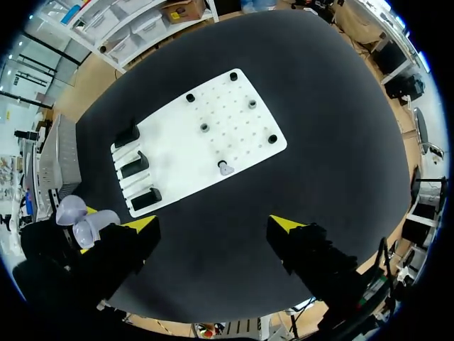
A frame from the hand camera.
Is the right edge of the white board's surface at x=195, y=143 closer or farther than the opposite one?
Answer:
Closer.
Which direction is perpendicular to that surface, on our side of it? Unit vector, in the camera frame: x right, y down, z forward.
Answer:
x=-0.11, y=-0.02, z=-0.99
